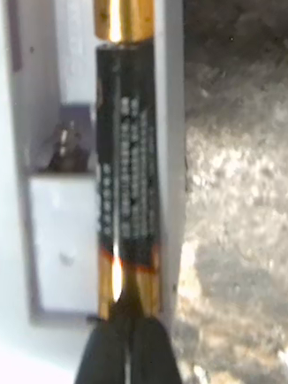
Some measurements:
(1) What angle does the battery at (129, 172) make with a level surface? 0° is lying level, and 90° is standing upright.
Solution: 8 degrees
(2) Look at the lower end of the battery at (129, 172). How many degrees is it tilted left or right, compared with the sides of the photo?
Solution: right by 1 degree
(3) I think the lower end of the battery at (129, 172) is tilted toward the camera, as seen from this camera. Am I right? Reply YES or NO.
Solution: NO
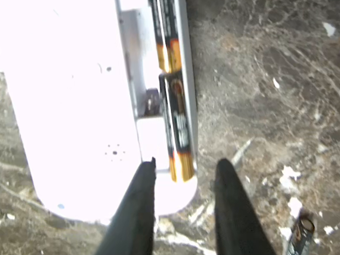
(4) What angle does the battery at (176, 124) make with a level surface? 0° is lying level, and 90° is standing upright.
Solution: 5 degrees
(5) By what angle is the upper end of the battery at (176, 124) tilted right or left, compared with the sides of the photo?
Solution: left by 7 degrees
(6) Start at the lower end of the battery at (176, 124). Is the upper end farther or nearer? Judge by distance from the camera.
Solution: nearer
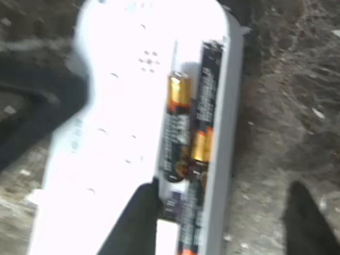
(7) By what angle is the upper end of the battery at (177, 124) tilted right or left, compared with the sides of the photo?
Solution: right by 4 degrees
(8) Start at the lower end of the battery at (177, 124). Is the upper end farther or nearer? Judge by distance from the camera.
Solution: nearer
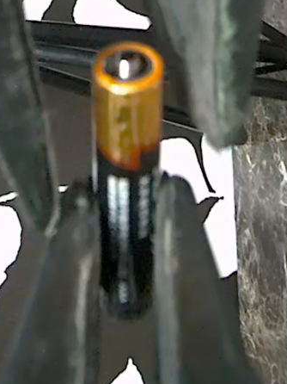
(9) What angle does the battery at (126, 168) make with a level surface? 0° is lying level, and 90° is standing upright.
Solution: 13 degrees
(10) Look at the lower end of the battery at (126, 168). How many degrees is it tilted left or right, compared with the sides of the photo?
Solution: left by 1 degree
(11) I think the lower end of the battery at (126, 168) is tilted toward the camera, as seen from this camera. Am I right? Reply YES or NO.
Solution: NO
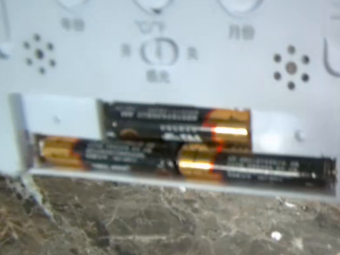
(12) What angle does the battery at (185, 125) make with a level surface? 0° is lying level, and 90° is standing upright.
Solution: 1 degree
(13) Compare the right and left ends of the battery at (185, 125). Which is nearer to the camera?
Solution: right
